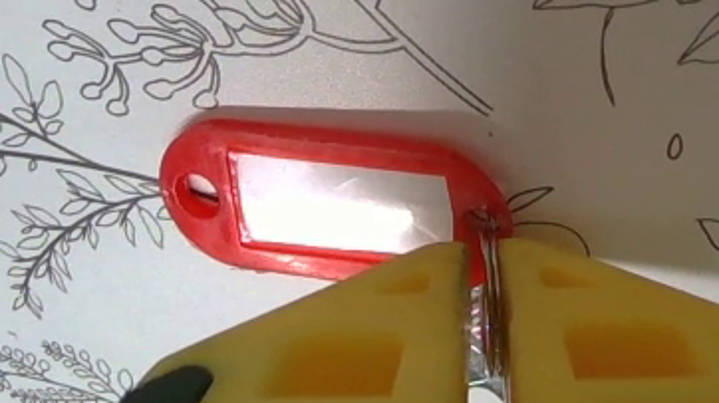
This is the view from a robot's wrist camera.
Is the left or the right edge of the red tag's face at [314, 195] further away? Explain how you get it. Normal (right, down, forward): x=-0.31, y=0.59, z=-0.75
Result: left
